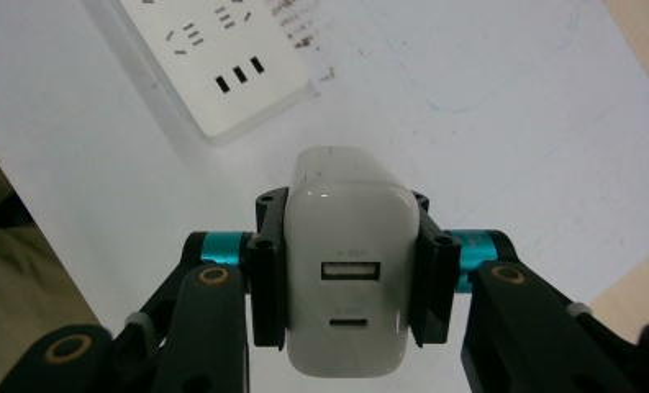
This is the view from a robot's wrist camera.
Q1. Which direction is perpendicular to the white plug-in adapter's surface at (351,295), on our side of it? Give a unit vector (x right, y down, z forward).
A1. (0.06, 0.28, -0.96)

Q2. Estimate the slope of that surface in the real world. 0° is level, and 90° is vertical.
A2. 21°.

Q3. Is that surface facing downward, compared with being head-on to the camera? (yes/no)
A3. Yes.

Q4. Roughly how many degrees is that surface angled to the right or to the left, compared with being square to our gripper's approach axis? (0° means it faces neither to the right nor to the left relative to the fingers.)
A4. To the left by 1°.

